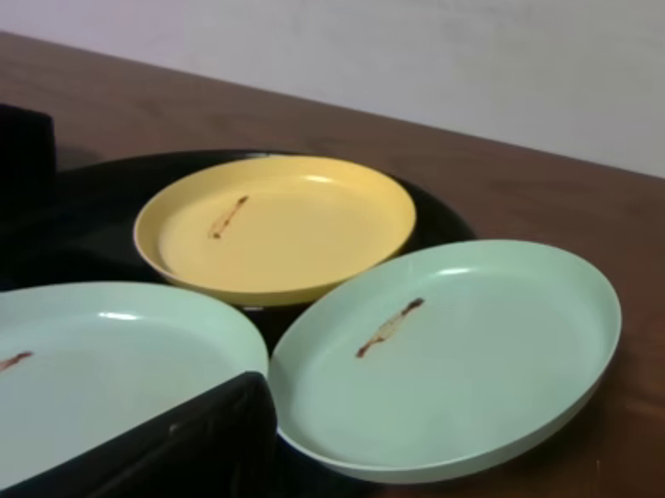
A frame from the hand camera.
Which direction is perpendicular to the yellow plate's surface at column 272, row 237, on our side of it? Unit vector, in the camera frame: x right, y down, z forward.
x=-0.07, y=-0.80, z=-0.59
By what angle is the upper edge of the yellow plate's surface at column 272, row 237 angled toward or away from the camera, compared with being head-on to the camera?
away by 55 degrees
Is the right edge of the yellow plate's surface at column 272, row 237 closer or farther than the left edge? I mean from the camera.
closer
